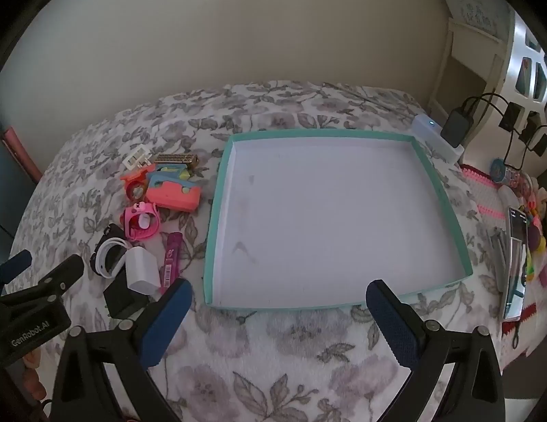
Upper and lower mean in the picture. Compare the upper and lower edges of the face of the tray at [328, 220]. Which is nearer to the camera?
lower
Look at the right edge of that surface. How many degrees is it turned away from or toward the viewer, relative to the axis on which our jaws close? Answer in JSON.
{"direction": "toward", "degrees": 4}
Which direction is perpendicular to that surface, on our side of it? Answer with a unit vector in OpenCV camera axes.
(-0.08, -0.53, -0.85)
